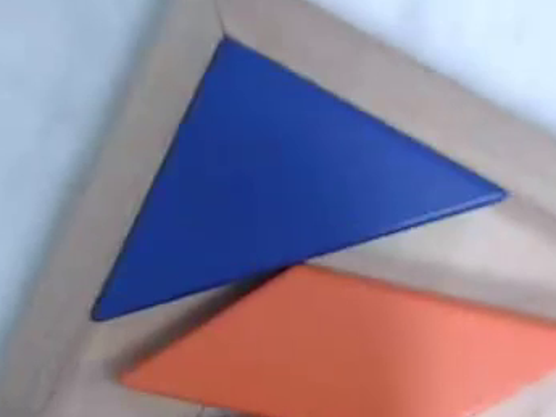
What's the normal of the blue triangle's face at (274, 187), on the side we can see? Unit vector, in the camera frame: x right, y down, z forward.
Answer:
x=-0.10, y=0.01, z=-1.00
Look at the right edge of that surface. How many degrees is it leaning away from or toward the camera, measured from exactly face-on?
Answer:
6 degrees toward
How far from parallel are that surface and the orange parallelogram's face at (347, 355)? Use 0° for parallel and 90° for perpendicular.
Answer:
3 degrees
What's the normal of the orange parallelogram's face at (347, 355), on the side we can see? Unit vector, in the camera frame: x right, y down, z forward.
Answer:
x=-0.10, y=0.06, z=-0.99
